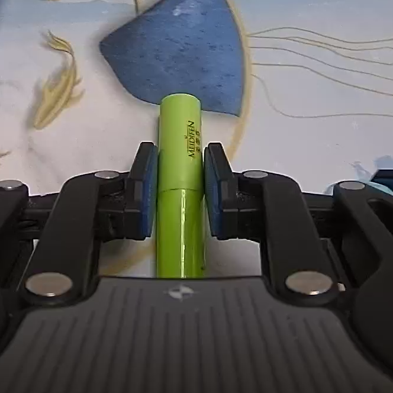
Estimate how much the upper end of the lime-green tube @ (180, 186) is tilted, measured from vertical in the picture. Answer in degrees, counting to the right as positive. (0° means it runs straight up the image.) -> -2
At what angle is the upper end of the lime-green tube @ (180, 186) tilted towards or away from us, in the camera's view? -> away by 26 degrees
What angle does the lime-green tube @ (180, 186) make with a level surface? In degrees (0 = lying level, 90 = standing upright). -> 5 degrees
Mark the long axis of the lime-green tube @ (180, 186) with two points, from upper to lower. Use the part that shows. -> (176, 93) and (183, 277)
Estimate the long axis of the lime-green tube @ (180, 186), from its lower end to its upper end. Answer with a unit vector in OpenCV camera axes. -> (-0.05, -0.92, 0.40)
